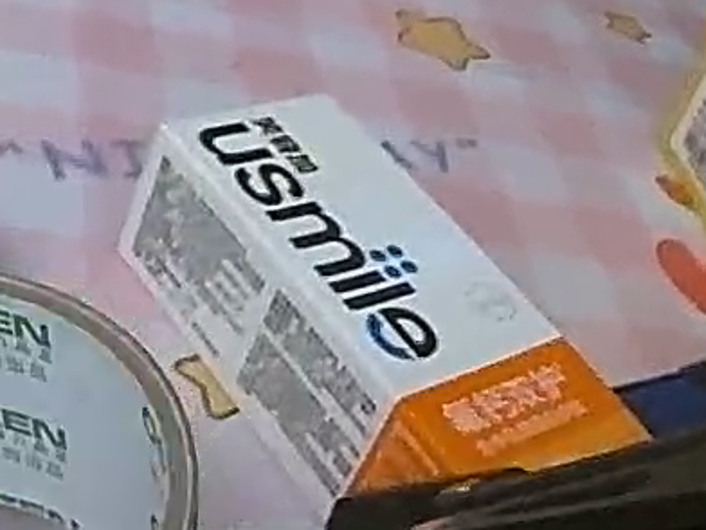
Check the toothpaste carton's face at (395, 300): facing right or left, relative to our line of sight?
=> Right.
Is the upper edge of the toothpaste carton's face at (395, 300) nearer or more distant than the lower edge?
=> More distant.
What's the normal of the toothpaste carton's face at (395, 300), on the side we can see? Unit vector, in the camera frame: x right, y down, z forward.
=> x=0.29, y=-0.74, z=-0.61
